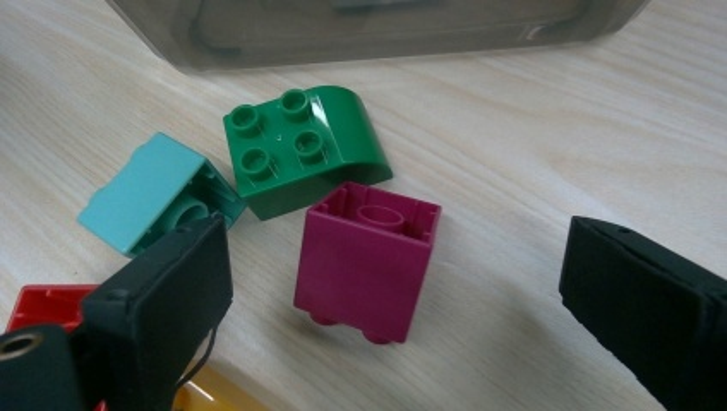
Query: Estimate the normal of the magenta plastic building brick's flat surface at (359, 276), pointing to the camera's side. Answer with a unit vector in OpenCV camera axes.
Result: (-0.21, 0.27, -0.94)
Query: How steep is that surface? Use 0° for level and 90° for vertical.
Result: 40°
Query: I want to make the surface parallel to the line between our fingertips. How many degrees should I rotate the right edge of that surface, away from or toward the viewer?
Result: turn it away from the viewer by 12°
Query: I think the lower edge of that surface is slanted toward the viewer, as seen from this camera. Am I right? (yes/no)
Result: no
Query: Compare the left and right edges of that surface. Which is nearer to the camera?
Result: right
